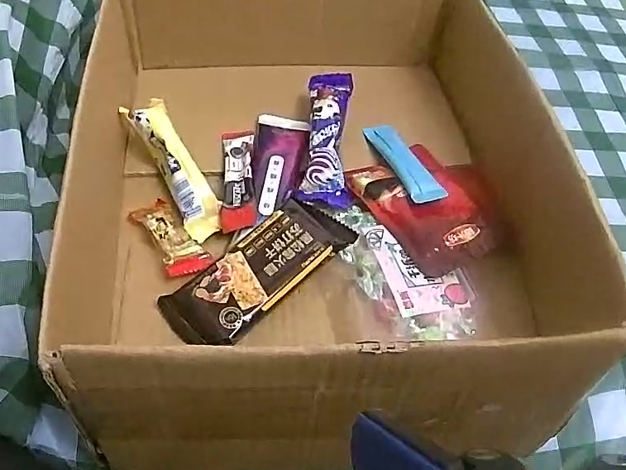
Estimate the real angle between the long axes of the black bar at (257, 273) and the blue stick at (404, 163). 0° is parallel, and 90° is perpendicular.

61°

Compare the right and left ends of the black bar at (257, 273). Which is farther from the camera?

right

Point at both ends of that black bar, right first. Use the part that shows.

(333, 206) and (180, 339)

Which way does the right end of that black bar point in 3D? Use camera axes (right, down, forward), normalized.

x=0.67, y=-0.59, z=0.44

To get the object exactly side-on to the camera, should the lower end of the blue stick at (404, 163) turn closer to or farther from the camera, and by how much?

turn it 52° farther from the camera

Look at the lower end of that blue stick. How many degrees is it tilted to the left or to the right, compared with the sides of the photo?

40° right

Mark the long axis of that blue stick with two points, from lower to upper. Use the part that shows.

(437, 205) and (369, 123)

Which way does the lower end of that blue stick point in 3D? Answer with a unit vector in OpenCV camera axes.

x=0.29, y=0.57, z=-0.77

